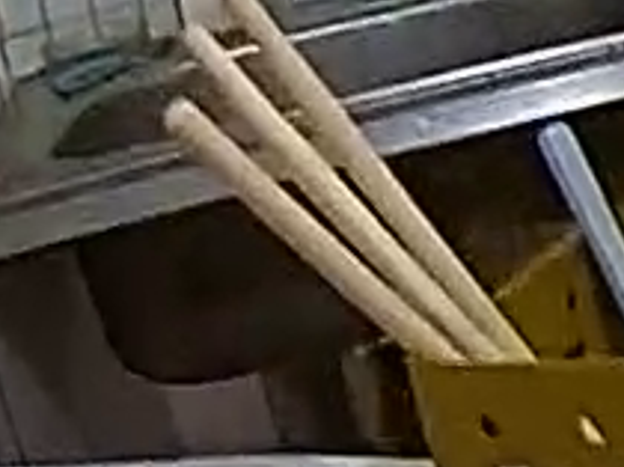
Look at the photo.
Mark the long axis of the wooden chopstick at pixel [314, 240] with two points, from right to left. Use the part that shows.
[463, 372] and [170, 103]
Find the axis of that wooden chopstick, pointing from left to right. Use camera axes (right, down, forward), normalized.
[0.72, 0.62, 0.31]
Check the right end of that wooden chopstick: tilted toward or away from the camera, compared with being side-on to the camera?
away from the camera
